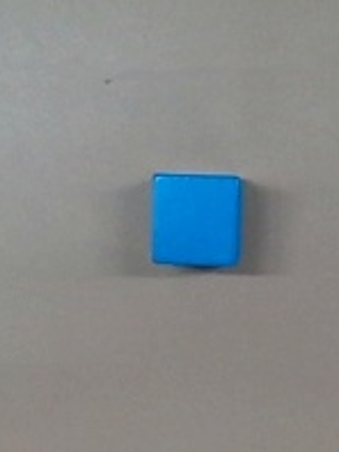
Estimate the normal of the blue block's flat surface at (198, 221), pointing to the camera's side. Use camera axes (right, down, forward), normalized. [-0.10, 0.03, -0.99]
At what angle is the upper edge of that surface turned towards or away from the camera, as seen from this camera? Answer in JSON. {"direction": "towards", "degrees": 2}
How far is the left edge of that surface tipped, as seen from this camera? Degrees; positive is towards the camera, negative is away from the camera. -4
